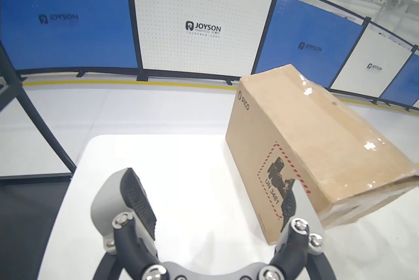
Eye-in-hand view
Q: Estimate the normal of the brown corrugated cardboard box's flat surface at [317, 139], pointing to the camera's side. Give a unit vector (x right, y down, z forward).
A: (-0.11, -0.70, -0.70)
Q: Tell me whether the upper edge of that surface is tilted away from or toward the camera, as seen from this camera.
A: away from the camera
